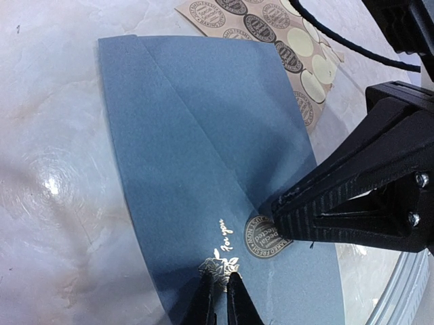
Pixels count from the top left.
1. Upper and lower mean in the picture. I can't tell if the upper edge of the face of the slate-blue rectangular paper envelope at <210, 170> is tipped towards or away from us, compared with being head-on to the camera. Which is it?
Away
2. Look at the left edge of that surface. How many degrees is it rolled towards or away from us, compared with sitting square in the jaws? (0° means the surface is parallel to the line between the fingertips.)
Towards by 28 degrees
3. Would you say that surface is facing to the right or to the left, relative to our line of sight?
Right
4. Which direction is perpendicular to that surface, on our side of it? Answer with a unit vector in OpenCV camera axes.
[0.45, -0.19, -0.87]
